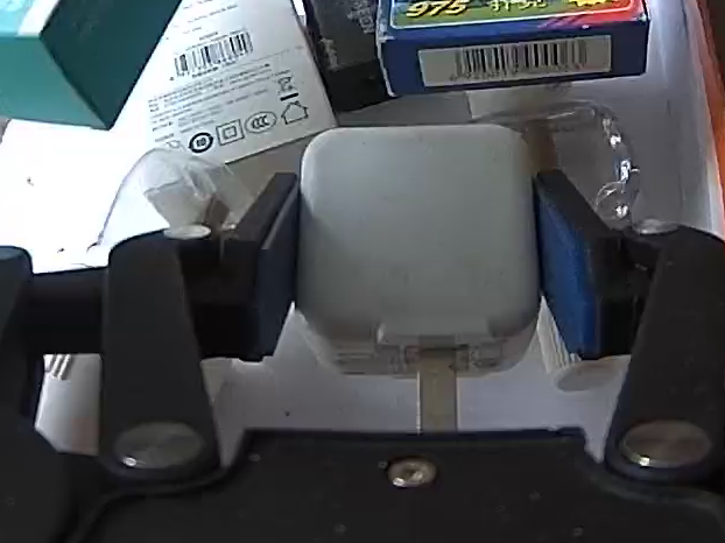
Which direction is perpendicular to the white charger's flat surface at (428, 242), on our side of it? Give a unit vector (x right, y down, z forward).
x=-0.16, y=-0.30, z=-0.94

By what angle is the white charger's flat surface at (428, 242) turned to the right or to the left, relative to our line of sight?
to the left by 6°

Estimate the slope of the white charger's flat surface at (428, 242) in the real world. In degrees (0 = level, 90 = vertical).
9°

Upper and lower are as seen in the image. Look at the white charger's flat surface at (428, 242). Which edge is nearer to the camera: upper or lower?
the lower edge

